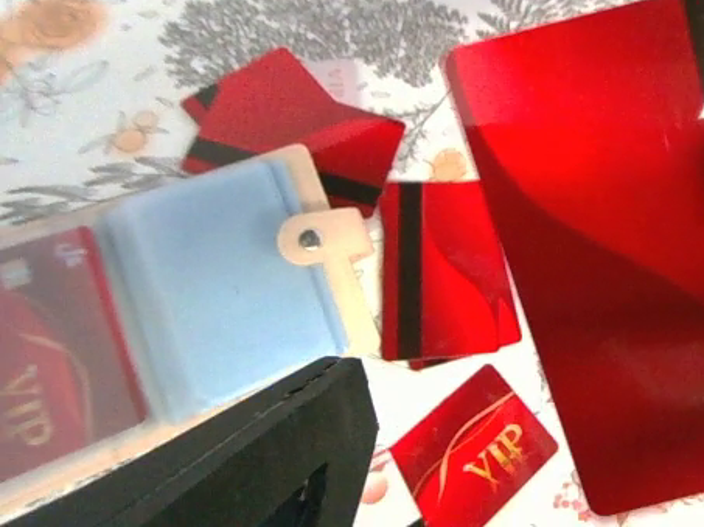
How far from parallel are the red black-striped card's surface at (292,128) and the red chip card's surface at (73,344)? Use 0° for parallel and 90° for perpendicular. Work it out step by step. Normal (right, down, forward): (-0.05, -0.22, -0.97)
Other normal: (-0.09, -0.18, -0.98)
Result: 4°
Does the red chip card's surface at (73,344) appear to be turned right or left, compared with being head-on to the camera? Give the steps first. Normal (right, down, forward): (-0.09, -0.18, -0.98)
Result: left
